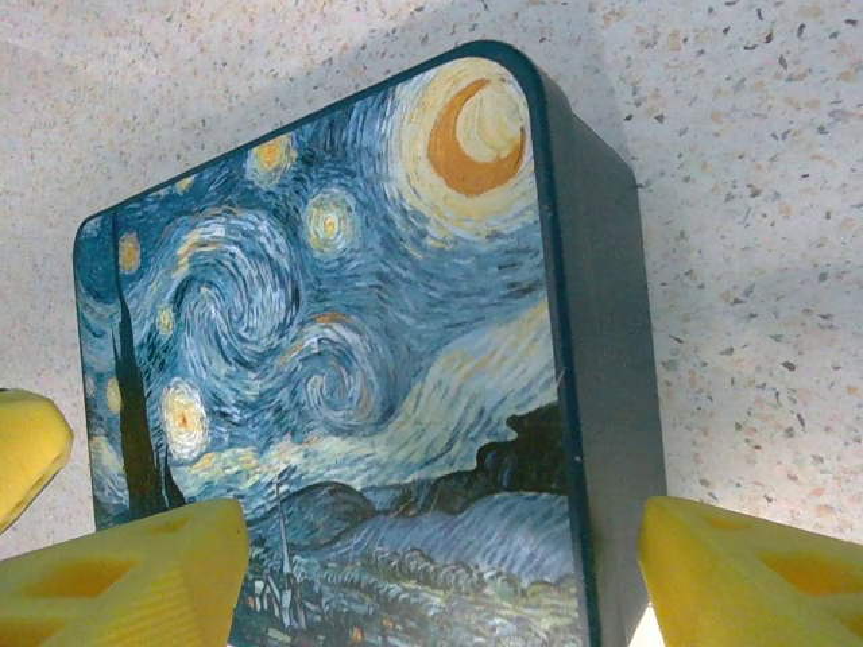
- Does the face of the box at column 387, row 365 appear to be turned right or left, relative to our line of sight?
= left
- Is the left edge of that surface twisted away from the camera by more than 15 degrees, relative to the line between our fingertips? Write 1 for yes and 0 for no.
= 1
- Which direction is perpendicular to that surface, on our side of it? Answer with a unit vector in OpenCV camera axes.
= (-0.56, 0.04, -0.83)
